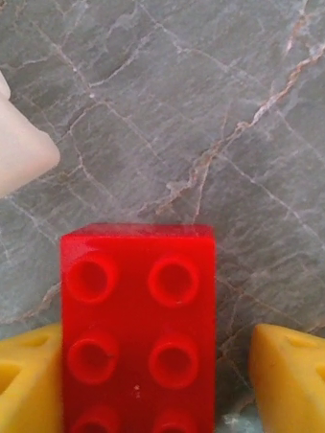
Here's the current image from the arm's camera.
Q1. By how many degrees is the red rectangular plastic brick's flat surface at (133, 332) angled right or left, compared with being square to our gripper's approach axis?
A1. Left by 3°

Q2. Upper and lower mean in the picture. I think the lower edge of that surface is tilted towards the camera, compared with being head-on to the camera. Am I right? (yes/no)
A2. No

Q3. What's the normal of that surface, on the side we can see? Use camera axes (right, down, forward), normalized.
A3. (-0.07, 0.12, -0.99)

